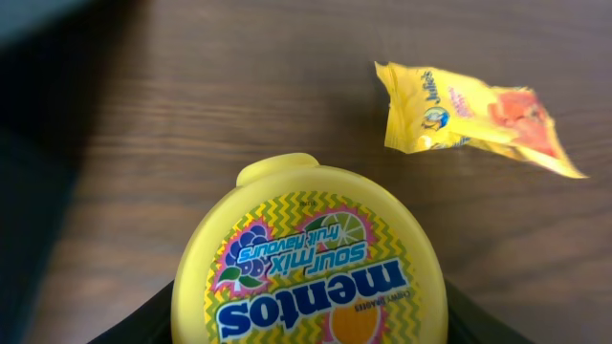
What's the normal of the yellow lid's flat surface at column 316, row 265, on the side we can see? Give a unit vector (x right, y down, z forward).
x=0.01, y=-0.38, z=-0.93
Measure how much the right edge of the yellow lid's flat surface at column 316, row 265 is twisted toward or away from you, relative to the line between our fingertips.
0°
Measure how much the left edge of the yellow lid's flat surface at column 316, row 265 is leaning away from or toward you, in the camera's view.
toward by 2°
